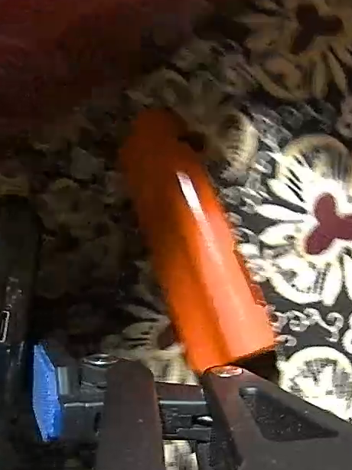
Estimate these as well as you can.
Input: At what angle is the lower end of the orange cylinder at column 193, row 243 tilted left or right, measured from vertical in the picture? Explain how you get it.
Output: Ends: lower column 236, row 377; upper column 143, row 111
Result: right by 19 degrees
